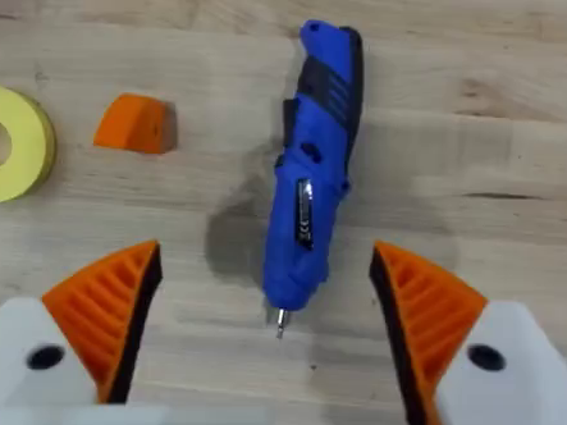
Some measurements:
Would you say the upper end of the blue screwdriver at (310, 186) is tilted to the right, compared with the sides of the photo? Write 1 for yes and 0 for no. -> 1
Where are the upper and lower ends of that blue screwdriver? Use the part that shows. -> (339, 23) and (282, 339)
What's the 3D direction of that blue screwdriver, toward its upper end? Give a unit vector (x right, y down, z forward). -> (0.17, -0.98, -0.03)
